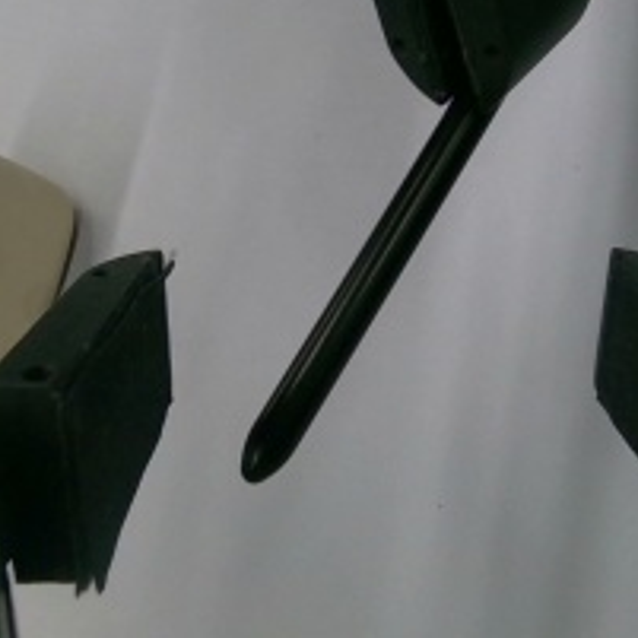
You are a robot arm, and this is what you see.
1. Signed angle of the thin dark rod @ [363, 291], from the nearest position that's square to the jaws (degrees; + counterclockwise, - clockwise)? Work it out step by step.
Ends: upper [476, 101]; lower [249, 481]
Axis, lower to upper (right, down, forward): (0.52, -0.85, 0.10)
Fingers: (-0.01, -0.39, 0.92)
Result: -35
